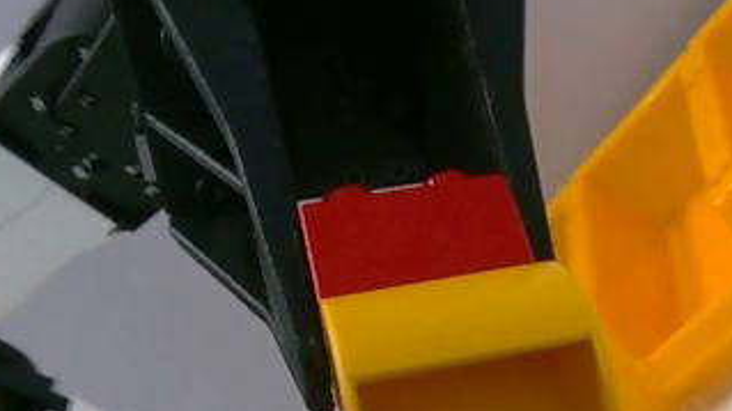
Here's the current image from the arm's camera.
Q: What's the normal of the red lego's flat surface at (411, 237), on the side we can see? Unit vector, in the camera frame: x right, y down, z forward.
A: [-0.04, -0.57, -0.82]
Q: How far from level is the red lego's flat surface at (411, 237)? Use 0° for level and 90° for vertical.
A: 63 deg
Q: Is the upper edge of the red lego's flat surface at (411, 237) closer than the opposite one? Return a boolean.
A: false
